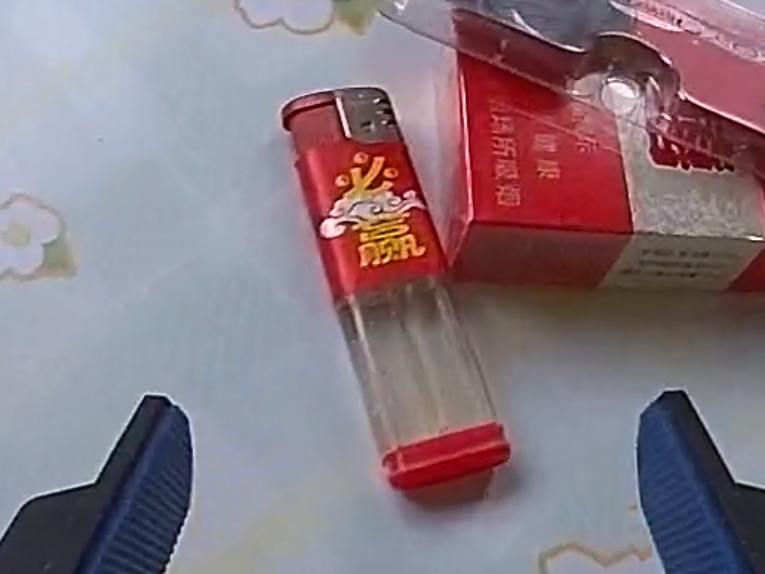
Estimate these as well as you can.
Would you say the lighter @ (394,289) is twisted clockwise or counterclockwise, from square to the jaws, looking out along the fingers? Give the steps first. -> Ends: upper (336,86); lower (453,490)
Axis, lower to upper (right, down, forward): (-0.25, -0.89, 0.39)
Fingers: (0.02, -0.38, 0.92)
Result: CCW
